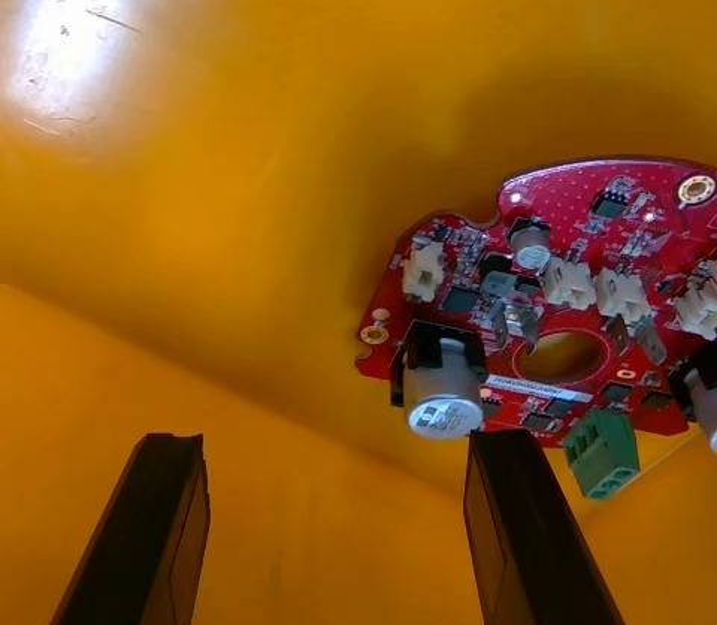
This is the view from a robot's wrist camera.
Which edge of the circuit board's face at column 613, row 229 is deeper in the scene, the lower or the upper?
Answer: lower
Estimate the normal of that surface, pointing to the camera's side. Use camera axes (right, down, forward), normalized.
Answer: (-0.04, 0.75, -0.66)
